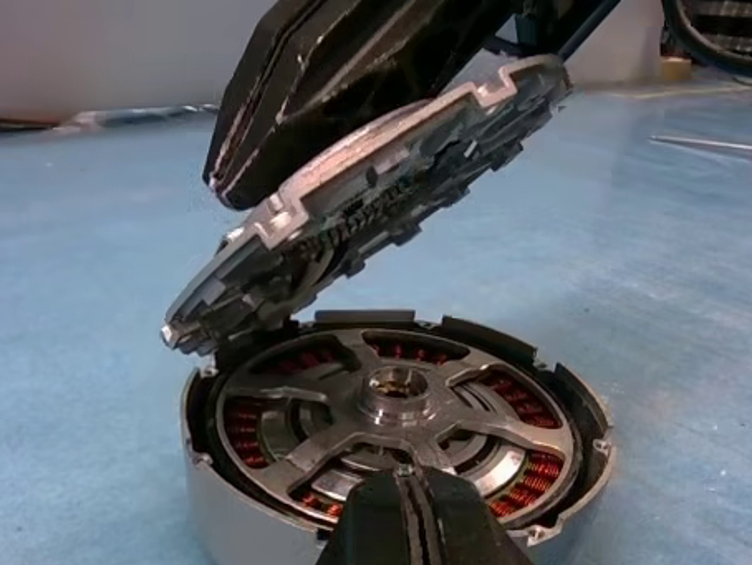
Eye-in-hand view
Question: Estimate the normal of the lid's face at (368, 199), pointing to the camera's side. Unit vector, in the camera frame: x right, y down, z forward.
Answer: (0.54, 0.82, -0.19)

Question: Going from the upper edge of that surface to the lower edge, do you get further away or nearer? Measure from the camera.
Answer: further away

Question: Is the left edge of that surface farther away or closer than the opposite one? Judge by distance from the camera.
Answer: closer

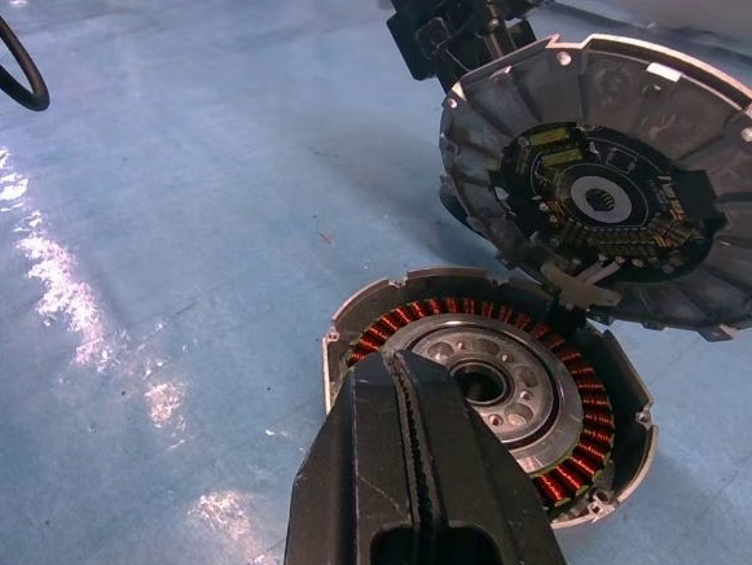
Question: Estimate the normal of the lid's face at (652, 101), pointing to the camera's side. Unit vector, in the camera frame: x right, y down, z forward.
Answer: (-0.59, 0.77, -0.23)

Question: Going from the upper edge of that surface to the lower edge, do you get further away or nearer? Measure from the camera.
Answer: further away

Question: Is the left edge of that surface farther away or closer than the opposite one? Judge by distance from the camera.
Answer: farther away

